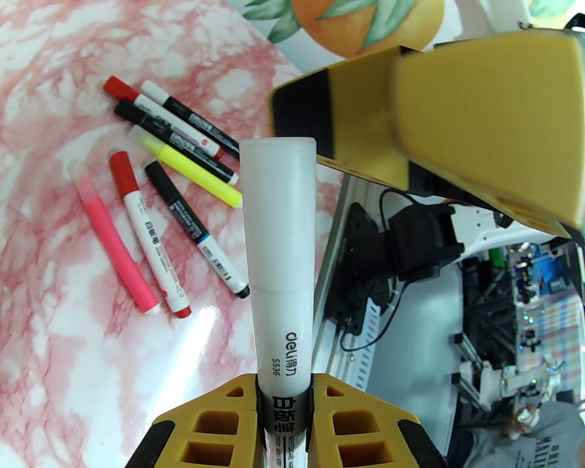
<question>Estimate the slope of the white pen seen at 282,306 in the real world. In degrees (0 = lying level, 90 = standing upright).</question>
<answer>27°.</answer>
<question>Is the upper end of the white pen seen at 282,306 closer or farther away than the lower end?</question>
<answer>Closer.</answer>
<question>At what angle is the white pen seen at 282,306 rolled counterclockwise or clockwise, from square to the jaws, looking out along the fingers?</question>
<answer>Counterclockwise by 3°.</answer>
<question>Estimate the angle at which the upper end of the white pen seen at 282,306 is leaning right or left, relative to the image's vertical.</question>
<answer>Left by 2°.</answer>
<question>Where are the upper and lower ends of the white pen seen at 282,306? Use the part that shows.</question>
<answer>277,138 and 288,467</answer>
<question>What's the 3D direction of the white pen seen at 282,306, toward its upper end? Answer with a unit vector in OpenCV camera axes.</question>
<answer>[-0.02, -0.96, -0.28]</answer>
